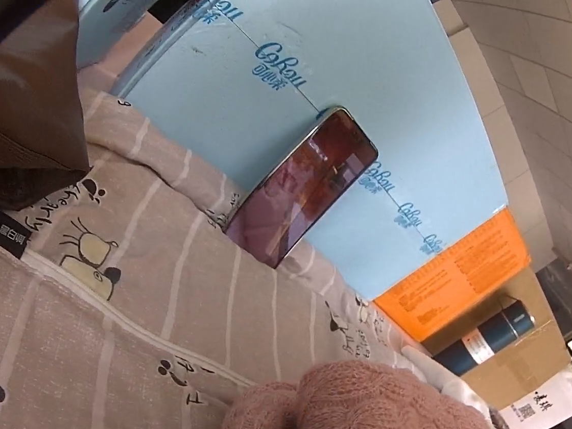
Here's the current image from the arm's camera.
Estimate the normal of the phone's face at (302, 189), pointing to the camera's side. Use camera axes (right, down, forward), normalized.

[0.38, 0.38, -0.84]

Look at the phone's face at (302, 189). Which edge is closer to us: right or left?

Left

